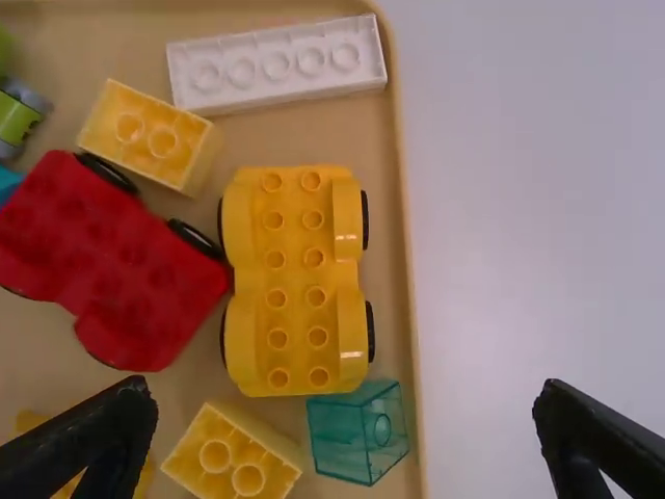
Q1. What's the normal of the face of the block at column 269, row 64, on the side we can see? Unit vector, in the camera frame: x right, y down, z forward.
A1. (0.01, -0.04, -1.00)

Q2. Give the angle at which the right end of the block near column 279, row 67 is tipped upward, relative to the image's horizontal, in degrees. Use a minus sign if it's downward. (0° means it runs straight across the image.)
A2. 11

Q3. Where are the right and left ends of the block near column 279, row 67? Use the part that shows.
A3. column 384, row 47 and column 170, row 89

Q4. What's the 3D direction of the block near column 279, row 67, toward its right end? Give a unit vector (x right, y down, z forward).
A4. (0.98, -0.21, 0.01)

